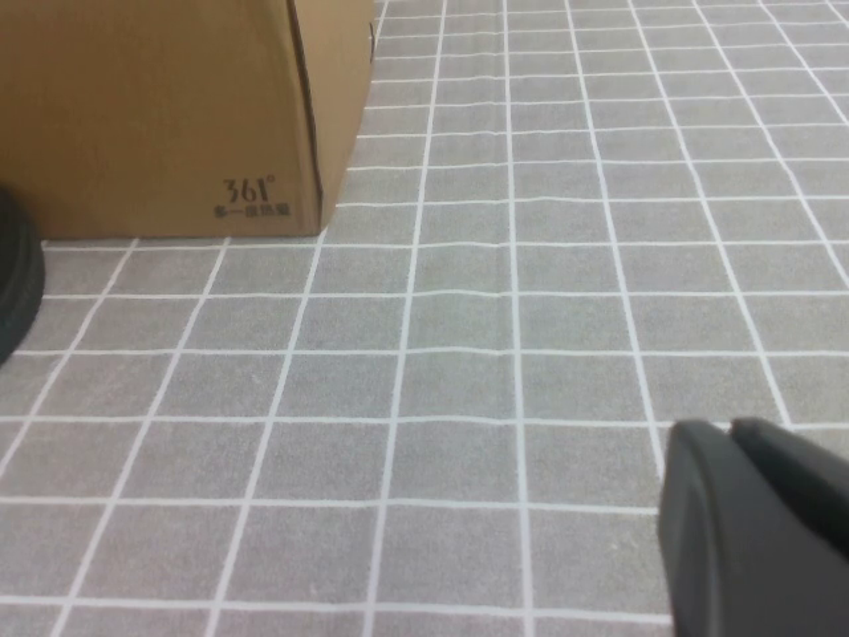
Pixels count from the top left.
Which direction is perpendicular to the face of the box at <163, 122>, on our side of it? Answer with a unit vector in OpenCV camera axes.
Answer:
[-0.04, 0.68, -0.73]
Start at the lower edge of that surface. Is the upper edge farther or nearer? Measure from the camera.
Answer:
nearer
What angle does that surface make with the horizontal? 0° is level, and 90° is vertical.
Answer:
87 degrees
